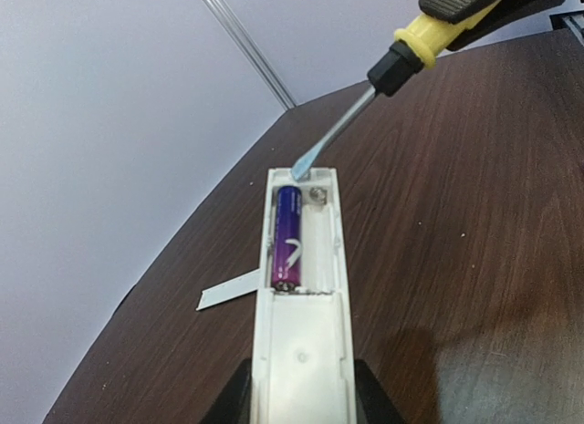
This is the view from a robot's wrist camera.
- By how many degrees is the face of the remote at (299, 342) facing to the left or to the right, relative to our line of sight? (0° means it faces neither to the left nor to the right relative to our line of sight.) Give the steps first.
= Normal (right, down, forward): [-0.04, -0.65, -0.76]
Result: left by 1°
